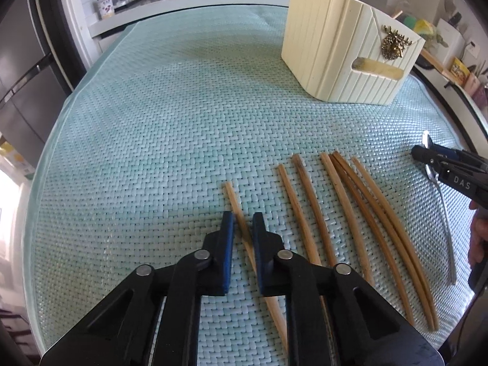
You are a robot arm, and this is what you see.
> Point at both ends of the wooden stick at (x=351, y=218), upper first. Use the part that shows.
(x=322, y=152) and (x=371, y=286)
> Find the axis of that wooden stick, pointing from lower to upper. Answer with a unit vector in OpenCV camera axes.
[-0.23, -0.88, 0.42]
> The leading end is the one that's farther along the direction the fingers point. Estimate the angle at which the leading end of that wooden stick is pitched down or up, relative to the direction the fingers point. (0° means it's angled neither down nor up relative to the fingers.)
Up by 45 degrees
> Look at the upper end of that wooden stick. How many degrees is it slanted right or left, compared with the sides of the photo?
Left by 20 degrees
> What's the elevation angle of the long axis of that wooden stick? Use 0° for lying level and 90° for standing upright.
0 degrees
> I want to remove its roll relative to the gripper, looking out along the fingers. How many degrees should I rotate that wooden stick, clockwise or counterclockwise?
Turn it clockwise by 18 degrees
